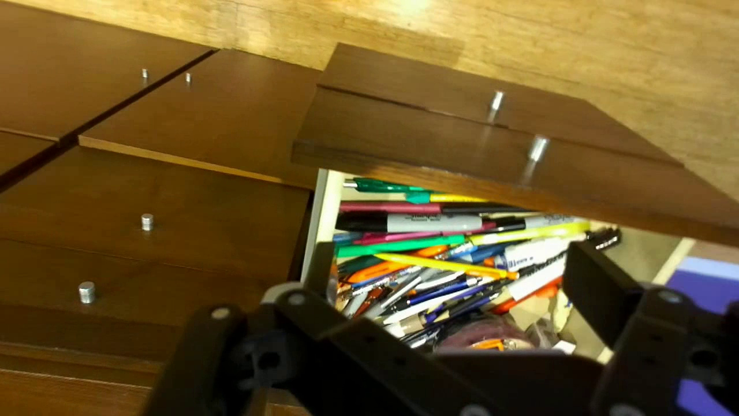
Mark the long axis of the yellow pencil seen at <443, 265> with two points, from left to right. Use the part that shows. <375, 254> and <516, 276>
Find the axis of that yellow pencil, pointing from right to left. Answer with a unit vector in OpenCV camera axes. [-0.98, -0.16, -0.09]
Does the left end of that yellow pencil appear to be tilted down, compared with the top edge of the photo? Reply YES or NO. NO
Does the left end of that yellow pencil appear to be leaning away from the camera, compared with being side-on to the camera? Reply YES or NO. NO
